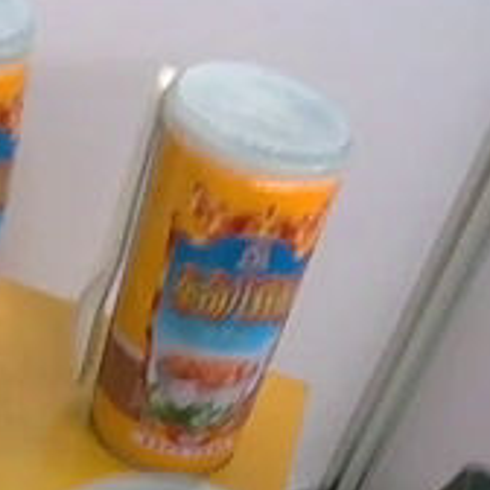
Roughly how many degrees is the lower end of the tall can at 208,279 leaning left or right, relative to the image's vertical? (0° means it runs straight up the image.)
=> Left by 17°.
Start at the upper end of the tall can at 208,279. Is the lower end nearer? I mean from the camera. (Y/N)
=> N
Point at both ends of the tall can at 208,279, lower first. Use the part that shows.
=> 150,469 and 272,70
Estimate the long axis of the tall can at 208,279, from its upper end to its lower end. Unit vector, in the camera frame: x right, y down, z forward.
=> [-0.28, 0.85, 0.45]
